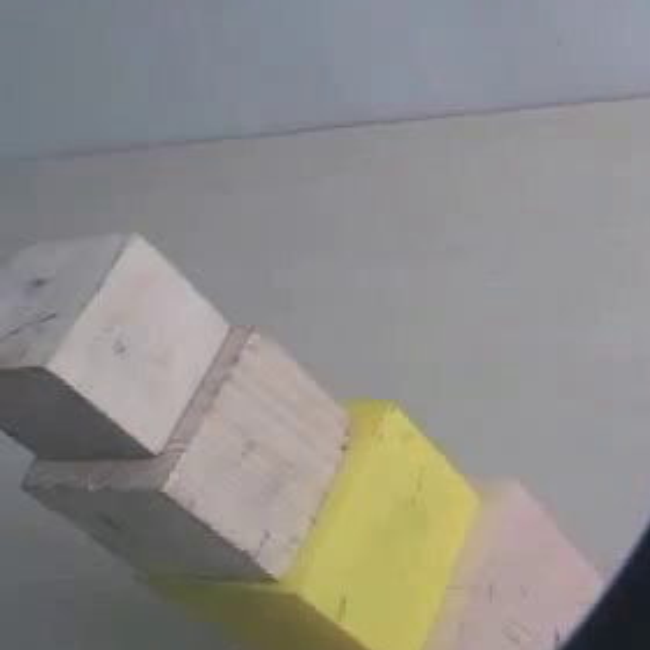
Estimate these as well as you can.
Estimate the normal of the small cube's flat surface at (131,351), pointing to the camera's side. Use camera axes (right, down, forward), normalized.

[0.76, -0.09, -0.64]

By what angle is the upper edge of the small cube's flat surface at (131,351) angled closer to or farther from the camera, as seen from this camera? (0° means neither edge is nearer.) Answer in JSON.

{"direction": "farther", "degrees": 6}

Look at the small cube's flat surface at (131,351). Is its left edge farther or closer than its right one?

Closer.

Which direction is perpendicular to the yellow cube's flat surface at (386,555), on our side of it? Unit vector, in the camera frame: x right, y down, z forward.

[0.75, -0.04, -0.66]

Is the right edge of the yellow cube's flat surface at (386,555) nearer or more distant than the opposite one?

More distant.

